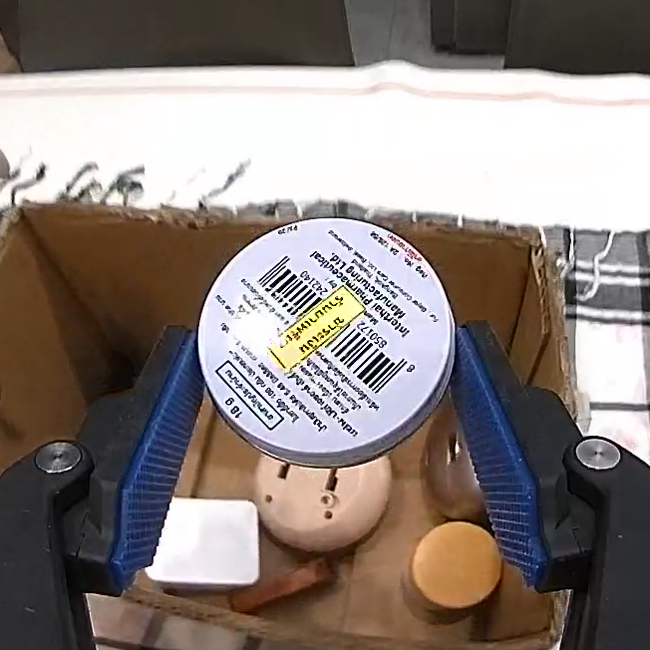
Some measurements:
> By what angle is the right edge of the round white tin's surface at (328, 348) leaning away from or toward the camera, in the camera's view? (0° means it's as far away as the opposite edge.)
7 deg toward the camera.
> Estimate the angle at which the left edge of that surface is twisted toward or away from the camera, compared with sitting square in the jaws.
7 deg away from the camera.
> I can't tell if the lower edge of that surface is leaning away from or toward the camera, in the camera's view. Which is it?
Toward the camera.
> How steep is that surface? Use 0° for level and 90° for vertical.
10 deg.
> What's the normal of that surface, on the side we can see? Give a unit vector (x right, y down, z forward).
(-0.12, -0.36, -0.93)
